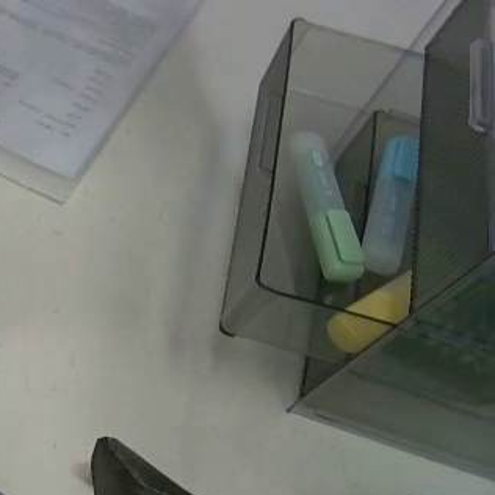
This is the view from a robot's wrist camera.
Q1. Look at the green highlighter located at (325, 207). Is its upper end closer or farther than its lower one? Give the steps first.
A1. Ends: upper (302, 130); lower (348, 282)
Axis, lower to upper (right, down, forward): (-0.19, -0.78, 0.60)
Result: Farther

